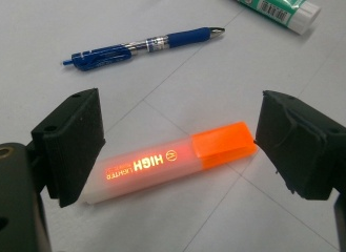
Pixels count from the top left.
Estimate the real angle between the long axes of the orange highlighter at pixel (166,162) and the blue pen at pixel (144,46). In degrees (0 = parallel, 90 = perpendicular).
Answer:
1°
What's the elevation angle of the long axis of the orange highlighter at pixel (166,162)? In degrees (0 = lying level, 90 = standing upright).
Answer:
2°
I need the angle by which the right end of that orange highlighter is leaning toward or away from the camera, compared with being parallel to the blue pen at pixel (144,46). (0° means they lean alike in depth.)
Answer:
1° toward
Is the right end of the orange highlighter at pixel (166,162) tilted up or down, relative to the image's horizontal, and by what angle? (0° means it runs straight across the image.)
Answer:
17° up
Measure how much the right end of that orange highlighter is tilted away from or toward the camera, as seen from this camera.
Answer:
3° away
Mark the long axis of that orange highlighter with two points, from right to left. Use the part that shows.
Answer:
(252,136) and (78,188)
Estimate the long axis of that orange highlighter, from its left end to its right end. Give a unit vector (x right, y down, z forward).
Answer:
x=0.96, y=-0.27, z=0.12
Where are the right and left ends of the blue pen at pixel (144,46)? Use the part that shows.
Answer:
(224,29) and (63,65)
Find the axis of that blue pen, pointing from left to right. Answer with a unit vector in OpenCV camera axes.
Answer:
x=0.96, y=-0.25, z=0.13
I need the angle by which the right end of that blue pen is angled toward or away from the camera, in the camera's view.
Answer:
6° away
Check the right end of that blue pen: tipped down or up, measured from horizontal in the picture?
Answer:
Up
